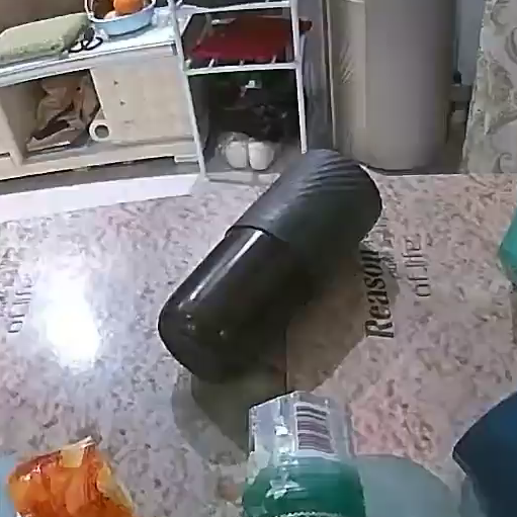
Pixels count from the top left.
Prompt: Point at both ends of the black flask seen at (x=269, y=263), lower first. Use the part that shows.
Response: (x=184, y=368) and (x=356, y=160)

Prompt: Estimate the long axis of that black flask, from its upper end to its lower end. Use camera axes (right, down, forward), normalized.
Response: [-0.58, 0.69, -0.43]

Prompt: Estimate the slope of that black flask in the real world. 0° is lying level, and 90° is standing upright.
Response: 8°

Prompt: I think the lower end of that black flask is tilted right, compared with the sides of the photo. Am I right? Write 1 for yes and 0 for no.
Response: 0

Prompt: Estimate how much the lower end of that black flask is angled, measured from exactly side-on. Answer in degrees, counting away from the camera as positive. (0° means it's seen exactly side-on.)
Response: -27

